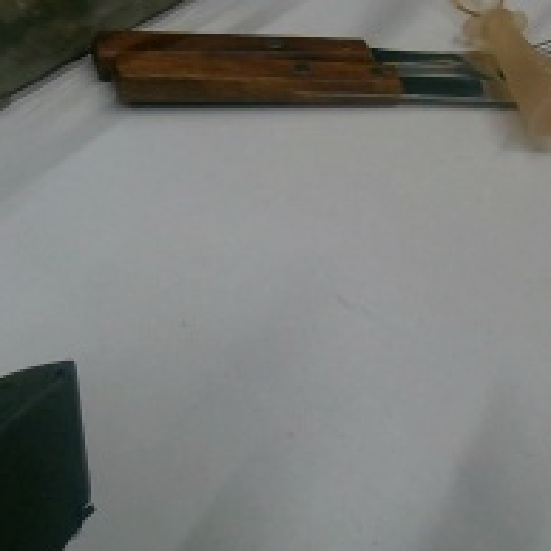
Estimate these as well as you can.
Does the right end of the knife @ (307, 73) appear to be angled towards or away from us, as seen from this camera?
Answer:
away
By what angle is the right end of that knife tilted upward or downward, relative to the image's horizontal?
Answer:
3 deg down
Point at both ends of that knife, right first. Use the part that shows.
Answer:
(515, 85) and (93, 63)
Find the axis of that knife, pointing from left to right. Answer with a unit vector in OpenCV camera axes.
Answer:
[0.98, -0.04, 0.20]
